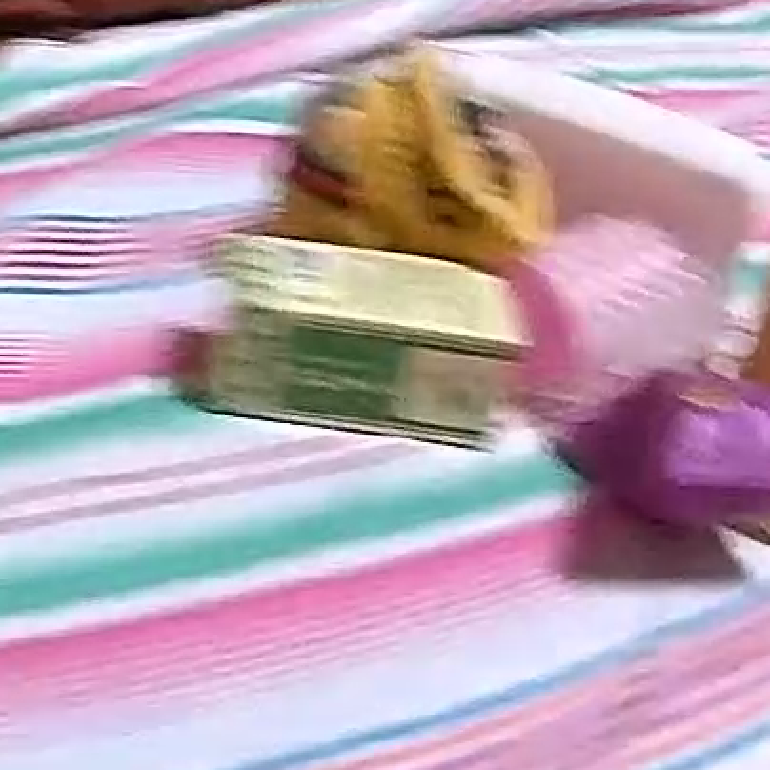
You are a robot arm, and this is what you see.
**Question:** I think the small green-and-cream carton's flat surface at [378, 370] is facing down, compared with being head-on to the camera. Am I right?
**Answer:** Yes

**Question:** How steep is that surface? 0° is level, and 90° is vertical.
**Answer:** 87°

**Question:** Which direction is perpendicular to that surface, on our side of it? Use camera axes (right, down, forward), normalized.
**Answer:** [0.09, 0.55, -0.83]

